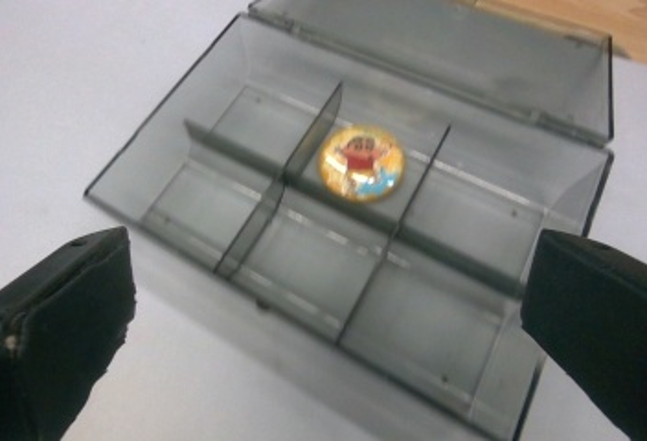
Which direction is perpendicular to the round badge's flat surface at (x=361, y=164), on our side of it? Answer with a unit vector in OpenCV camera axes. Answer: (0.04, -0.34, -0.94)
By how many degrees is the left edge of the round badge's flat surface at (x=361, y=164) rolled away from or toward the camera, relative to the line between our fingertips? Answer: Away by 3°
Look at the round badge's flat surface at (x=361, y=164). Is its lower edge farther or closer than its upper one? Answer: Closer
